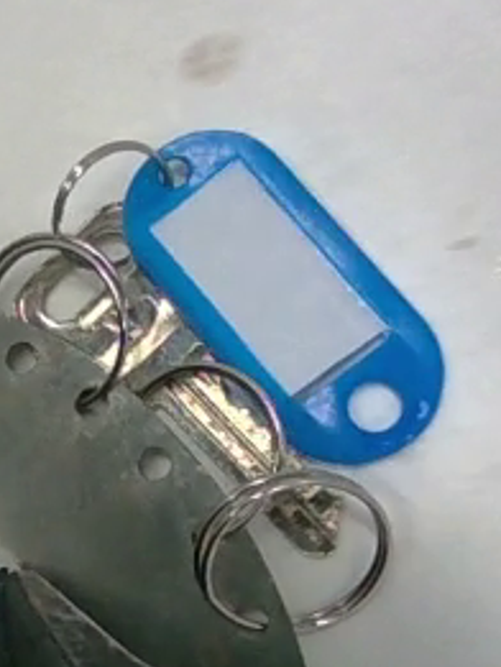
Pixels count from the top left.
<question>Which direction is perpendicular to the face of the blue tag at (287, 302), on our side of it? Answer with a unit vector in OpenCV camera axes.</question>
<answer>x=-0.08, y=-0.19, z=-0.98</answer>
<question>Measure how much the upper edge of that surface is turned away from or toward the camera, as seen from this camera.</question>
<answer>Away by 13°</answer>
